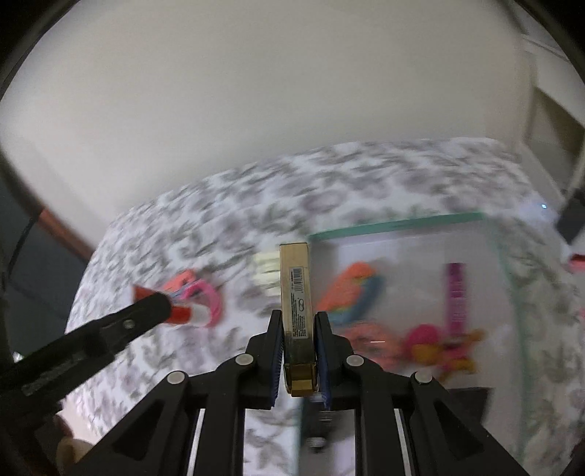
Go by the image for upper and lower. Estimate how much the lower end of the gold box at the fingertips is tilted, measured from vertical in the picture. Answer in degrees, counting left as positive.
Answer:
-3
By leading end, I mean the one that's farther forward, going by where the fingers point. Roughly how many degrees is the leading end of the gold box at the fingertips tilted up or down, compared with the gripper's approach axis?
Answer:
53 degrees up
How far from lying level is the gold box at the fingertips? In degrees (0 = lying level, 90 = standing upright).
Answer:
11 degrees
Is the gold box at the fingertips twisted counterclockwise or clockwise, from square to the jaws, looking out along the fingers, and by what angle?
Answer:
3 degrees counterclockwise
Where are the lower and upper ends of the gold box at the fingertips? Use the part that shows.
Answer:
x=301, y=396 and x=294, y=242
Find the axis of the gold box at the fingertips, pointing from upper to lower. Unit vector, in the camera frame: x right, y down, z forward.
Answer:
(0.04, 0.89, -0.46)
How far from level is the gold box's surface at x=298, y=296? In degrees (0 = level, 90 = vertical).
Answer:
18 degrees
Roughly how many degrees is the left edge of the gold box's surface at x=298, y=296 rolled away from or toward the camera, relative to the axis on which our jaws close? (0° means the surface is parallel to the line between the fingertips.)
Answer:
3 degrees away from the camera
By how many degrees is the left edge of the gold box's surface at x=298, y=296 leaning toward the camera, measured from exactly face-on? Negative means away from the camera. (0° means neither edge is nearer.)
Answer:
-2
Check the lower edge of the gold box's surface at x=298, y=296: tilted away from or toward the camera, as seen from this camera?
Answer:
toward the camera
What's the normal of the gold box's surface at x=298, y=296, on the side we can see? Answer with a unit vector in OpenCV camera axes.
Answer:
(-0.06, -0.48, -0.88)
